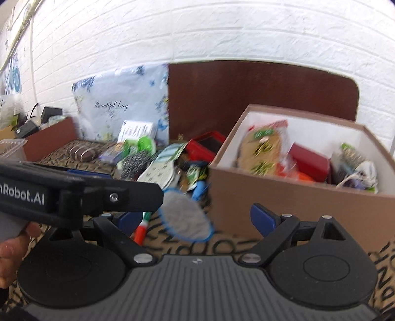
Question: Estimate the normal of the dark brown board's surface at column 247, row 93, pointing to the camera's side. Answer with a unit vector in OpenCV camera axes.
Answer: (-0.37, 0.44, -0.82)

